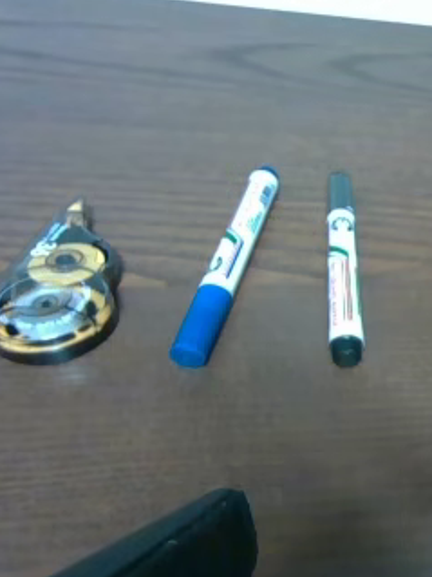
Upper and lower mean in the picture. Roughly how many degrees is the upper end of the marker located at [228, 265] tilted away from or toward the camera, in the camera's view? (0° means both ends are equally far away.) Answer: away from the camera by 44°
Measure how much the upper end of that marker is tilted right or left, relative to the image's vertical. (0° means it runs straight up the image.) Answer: right by 24°
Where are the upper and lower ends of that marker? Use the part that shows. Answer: [271, 167] and [184, 366]
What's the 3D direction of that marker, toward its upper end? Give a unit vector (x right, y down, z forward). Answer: x=0.29, y=-0.71, z=0.64
